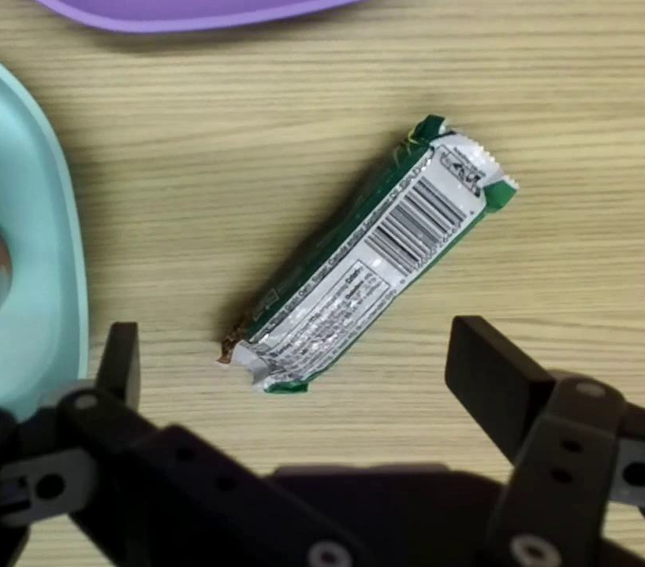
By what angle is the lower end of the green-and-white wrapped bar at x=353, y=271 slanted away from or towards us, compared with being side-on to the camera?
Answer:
away by 5°
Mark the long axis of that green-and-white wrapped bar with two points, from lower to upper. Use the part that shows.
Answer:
x=242, y=384 and x=478, y=143
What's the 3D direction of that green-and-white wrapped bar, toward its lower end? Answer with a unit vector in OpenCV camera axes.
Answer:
x=-0.68, y=0.72, z=0.14
